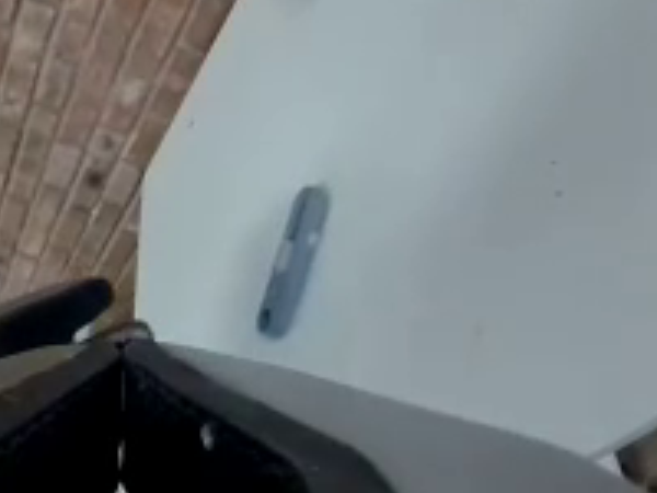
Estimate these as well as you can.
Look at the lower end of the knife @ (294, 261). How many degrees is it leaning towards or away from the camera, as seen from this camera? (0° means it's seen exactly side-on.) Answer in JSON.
{"direction": "away", "degrees": 6}

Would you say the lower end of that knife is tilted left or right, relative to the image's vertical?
left

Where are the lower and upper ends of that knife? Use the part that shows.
(268, 338) and (317, 185)

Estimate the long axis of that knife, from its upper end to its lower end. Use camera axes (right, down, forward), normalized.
(-0.30, 0.95, 0.06)

